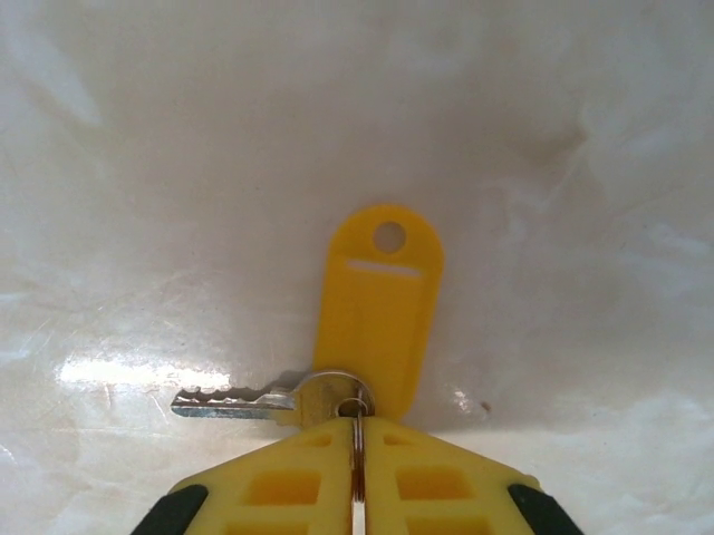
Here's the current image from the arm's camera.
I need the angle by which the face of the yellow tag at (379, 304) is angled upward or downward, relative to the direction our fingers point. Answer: 8 deg up
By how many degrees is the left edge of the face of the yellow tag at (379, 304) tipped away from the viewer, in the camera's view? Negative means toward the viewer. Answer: -6
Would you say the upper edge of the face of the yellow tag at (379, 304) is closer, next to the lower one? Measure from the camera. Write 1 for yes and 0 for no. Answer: 1
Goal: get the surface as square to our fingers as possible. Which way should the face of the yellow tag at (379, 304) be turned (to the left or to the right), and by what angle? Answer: turn it 2 deg left
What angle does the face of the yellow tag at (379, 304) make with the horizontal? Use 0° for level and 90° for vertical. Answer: 1 deg
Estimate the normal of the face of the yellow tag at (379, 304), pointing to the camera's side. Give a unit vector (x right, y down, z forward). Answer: (0.04, 0.29, -0.96)
